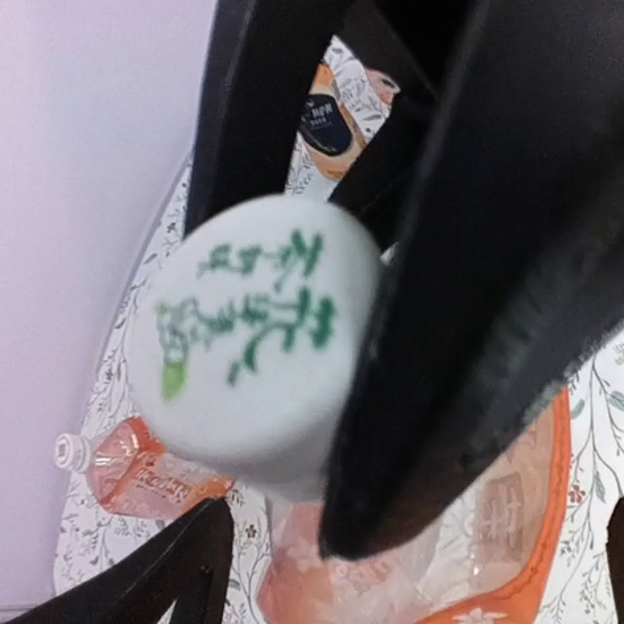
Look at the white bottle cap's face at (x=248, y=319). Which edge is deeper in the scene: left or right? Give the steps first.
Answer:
Normal (right, down, forward): [-0.35, -0.42, -0.84]
Result: the left edge
